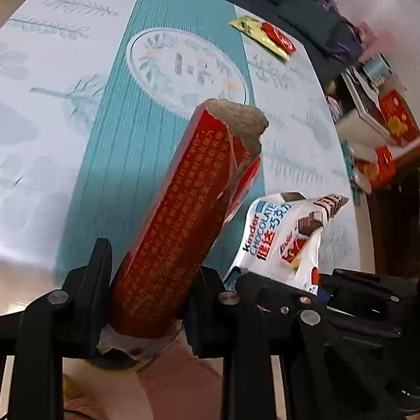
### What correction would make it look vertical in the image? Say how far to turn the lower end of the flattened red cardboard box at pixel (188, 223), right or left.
turn it right by 26 degrees

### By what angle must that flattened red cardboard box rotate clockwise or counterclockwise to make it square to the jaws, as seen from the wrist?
turn it counterclockwise by 22 degrees

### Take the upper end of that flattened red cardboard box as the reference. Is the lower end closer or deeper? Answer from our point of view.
deeper

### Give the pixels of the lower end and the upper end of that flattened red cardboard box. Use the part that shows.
(126, 340) and (240, 101)

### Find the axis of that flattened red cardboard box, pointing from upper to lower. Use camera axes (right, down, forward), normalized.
x=-0.42, y=0.90, z=0.14

